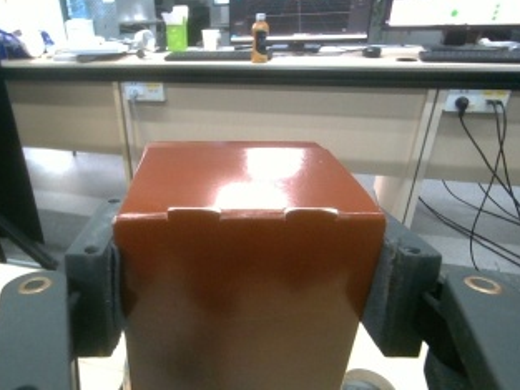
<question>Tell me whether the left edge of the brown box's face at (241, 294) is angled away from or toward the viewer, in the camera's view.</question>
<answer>toward</answer>
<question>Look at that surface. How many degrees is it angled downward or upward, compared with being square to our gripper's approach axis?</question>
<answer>down by 5°</answer>
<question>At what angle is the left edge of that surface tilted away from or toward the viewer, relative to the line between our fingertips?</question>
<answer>toward by 1°</answer>
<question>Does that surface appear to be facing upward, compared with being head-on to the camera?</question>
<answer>no</answer>
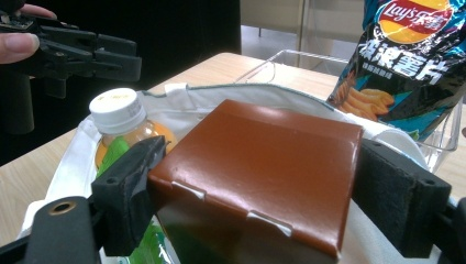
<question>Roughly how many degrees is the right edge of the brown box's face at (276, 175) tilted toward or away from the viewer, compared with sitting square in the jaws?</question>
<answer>toward by 7°</answer>
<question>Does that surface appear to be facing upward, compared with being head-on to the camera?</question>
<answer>yes</answer>
